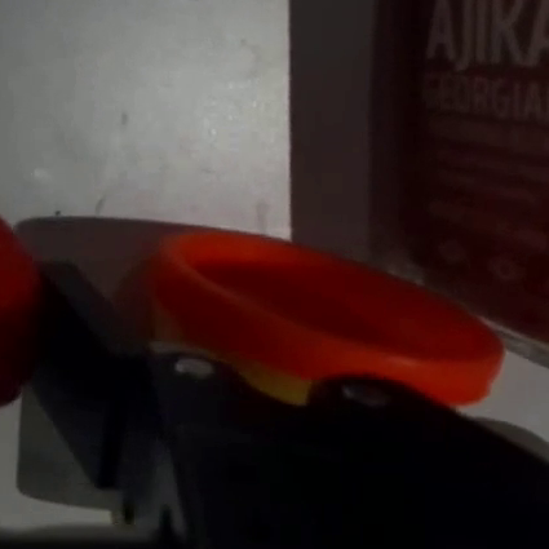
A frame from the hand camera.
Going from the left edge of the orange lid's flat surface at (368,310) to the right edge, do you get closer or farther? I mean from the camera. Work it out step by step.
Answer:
Normal (right, down, forward): x=0.23, y=-0.87, z=-0.43
Result: Farther
